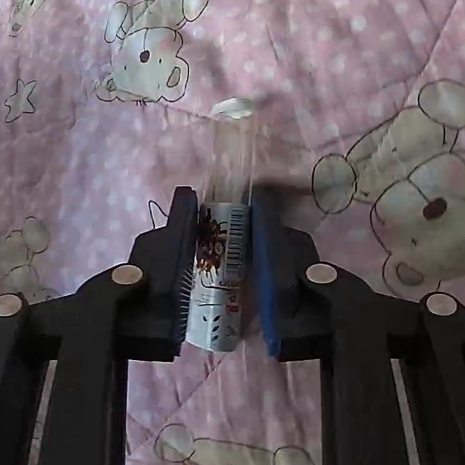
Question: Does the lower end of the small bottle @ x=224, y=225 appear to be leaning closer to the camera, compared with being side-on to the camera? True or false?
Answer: true

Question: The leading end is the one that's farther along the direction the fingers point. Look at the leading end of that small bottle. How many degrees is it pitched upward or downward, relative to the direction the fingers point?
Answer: up by 45 degrees

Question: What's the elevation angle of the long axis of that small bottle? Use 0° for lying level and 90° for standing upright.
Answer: 8 degrees

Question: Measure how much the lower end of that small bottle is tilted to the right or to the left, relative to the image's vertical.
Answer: left by 5 degrees

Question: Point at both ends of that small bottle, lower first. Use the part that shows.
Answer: x=212, y=351 and x=236, y=98

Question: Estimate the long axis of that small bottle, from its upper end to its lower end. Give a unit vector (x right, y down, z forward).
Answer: (-0.08, 0.98, -0.19)

